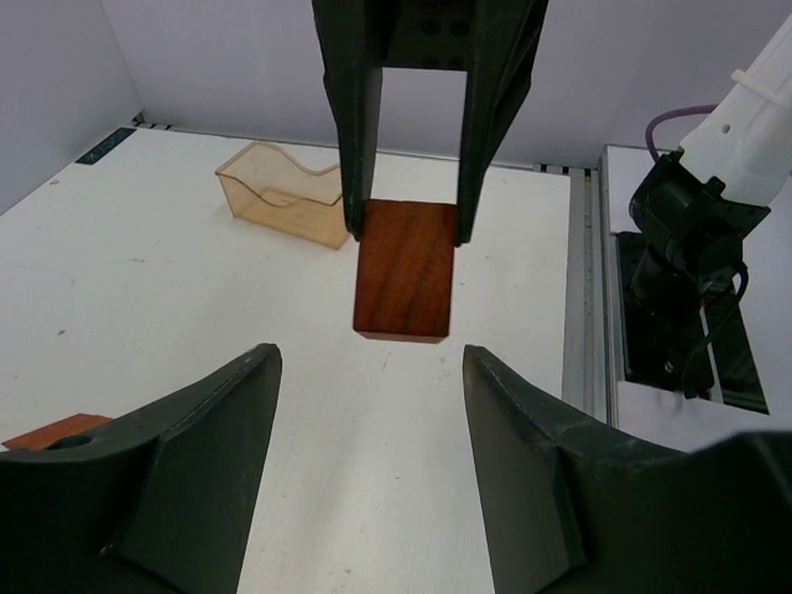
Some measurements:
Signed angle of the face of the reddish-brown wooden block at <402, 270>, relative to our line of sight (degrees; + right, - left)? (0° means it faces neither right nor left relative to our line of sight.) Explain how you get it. Normal (right, down, forward): x=-0.06, y=-0.09, z=-0.99
Result: -3
